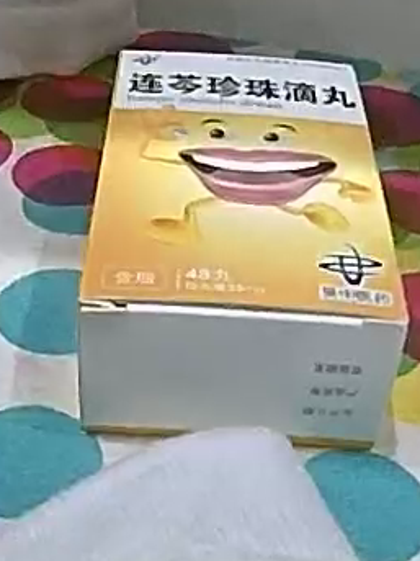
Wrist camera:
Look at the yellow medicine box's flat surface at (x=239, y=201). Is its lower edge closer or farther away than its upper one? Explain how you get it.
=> Normal (right, down, forward): [0.06, -0.77, -0.64]
Result: closer
